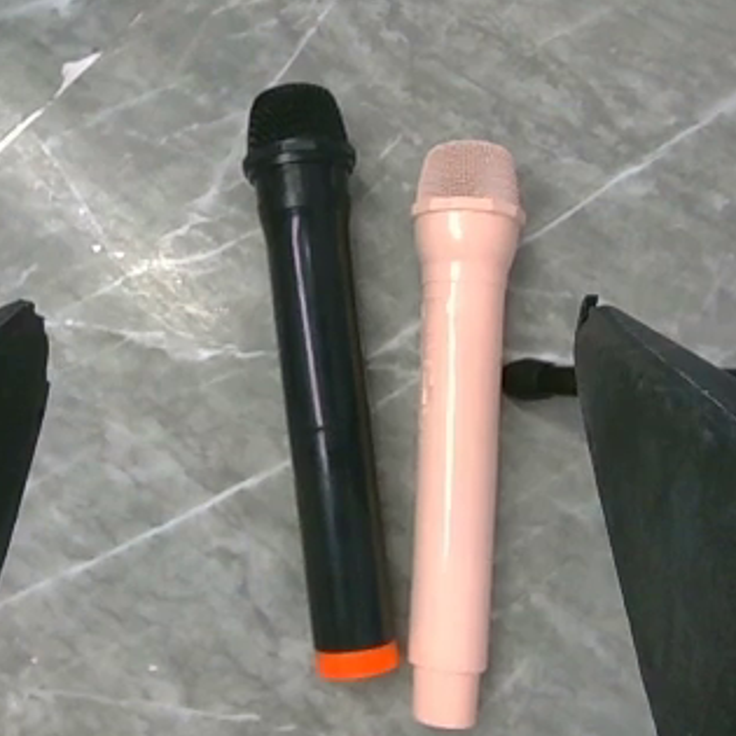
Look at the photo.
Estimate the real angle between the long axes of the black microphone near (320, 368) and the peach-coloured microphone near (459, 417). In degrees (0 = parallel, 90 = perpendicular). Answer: 12 degrees
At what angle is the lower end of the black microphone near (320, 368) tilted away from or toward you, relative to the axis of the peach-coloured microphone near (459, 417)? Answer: 0 degrees
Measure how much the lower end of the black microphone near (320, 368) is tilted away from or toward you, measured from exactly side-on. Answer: 3 degrees toward me
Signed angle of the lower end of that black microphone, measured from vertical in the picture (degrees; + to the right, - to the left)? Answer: 7
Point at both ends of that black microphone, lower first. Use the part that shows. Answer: (358, 678) and (286, 84)
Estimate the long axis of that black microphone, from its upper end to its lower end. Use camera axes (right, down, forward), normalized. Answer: [0.13, 0.99, -0.05]
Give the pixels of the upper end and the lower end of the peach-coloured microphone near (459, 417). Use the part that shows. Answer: (473, 141) and (444, 727)
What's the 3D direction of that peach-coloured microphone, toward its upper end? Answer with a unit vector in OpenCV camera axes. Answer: [0.07, -1.00, 0.05]
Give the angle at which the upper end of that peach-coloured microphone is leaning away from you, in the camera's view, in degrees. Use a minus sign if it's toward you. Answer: 0
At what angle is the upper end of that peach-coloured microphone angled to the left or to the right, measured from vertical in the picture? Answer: 3 degrees to the right
